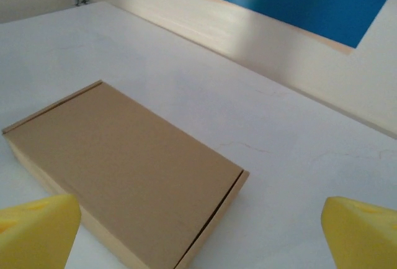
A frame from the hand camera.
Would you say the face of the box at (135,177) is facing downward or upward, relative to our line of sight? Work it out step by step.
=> Normal (right, down, forward): x=0.15, y=-0.67, z=-0.72
Result: up
